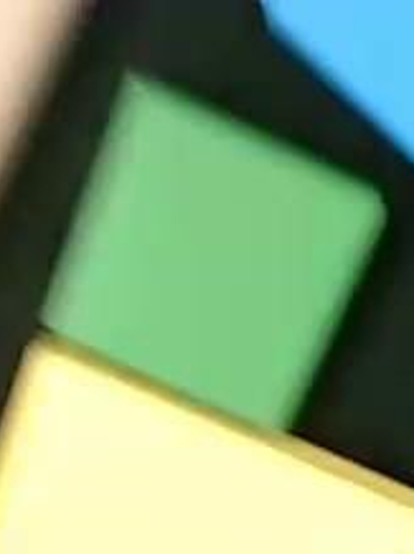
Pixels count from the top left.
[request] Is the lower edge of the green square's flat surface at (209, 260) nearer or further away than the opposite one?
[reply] Further away.
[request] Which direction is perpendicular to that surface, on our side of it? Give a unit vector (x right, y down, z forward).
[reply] x=-0.14, y=0.27, z=-0.95
